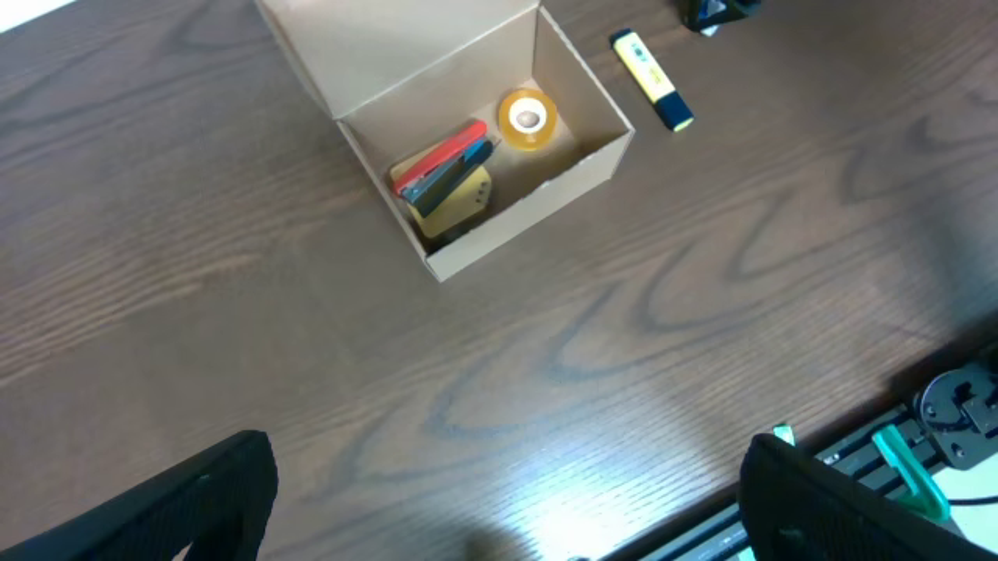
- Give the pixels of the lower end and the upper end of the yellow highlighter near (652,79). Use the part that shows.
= (685,127) and (618,30)
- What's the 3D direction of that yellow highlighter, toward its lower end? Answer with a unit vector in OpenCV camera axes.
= [0.48, 0.86, -0.19]
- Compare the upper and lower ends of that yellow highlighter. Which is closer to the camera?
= Lower
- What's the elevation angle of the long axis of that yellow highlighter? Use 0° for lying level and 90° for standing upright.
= 1 deg
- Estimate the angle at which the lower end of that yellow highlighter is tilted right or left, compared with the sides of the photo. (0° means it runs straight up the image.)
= Right by 35 deg
